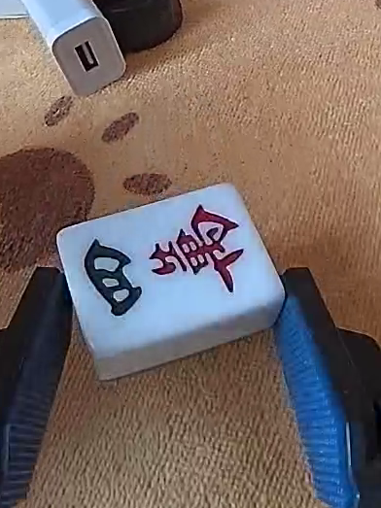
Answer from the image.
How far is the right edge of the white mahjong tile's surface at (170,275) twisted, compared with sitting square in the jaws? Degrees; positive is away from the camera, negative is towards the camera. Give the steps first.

Normal (right, down, forward): (0.01, -0.44, -0.90)
Line between the fingertips: (1.00, 0.00, 0.03)
Result: -1

